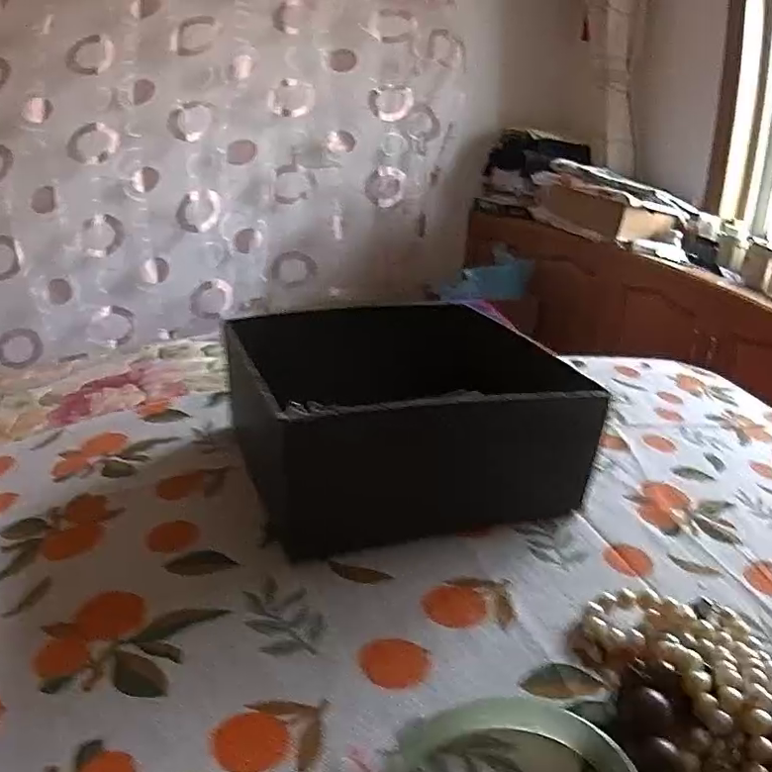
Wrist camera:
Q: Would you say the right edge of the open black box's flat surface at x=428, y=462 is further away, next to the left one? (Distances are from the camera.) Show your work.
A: Normal (right, down, forward): [0.35, 0.38, -0.86]
Result: yes
